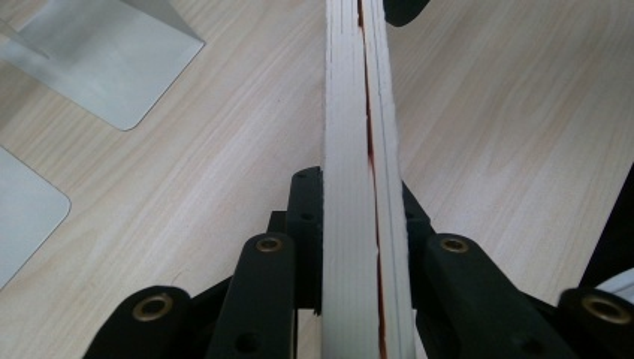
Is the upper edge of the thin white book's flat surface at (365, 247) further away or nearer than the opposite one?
further away
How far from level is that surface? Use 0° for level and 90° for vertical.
10°
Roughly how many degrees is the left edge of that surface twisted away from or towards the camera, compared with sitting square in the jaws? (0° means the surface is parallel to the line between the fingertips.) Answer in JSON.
{"direction": "towards", "degrees": 3}
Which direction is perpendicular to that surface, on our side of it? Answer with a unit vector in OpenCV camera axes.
[0.05, -0.45, -0.89]
